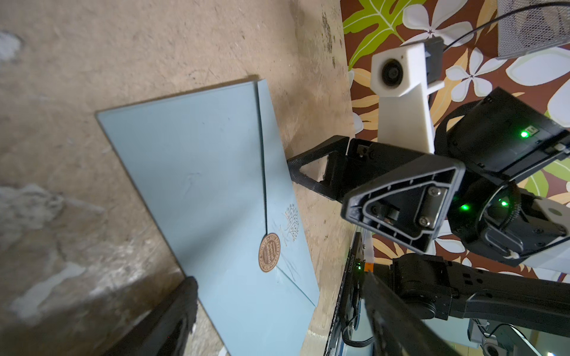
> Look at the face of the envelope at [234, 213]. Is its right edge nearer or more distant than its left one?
more distant
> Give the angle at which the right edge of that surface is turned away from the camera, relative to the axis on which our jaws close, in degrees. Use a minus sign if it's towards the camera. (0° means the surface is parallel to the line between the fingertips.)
59
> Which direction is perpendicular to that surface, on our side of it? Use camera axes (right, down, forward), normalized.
[0.86, -0.03, -0.51]
